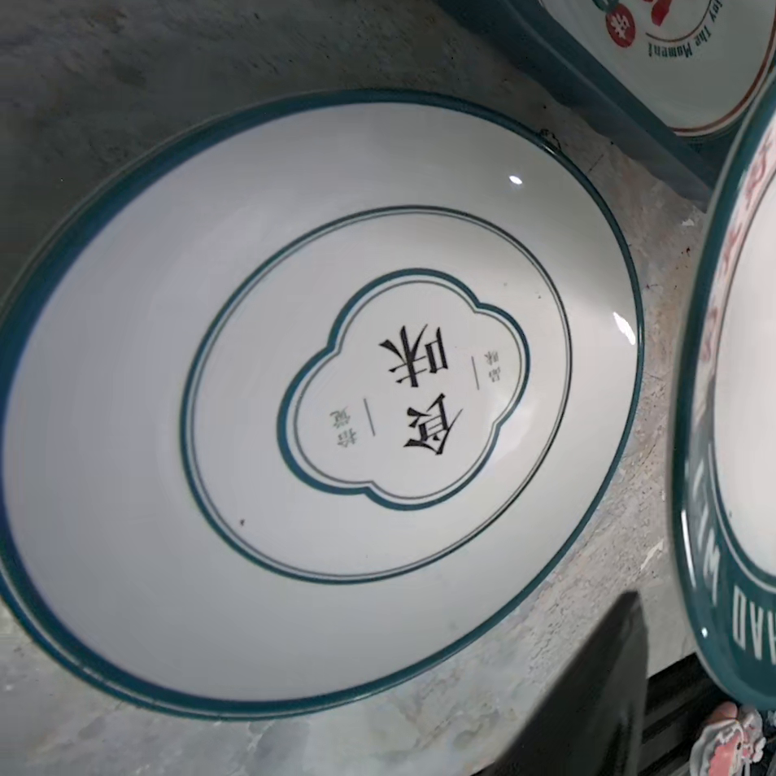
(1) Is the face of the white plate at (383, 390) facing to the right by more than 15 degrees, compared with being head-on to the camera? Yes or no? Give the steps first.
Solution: Normal (right, down, forward): x=0.40, y=0.24, z=-0.88
Result: Yes
